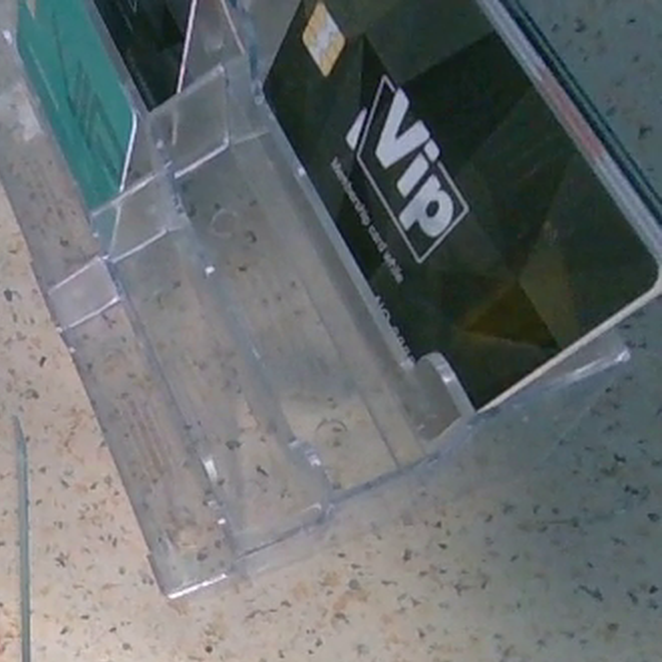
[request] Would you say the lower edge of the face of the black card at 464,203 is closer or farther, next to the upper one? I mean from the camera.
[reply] farther
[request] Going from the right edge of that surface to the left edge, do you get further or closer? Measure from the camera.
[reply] further
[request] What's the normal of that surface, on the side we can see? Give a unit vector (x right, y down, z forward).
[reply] [-0.80, 0.22, -0.56]
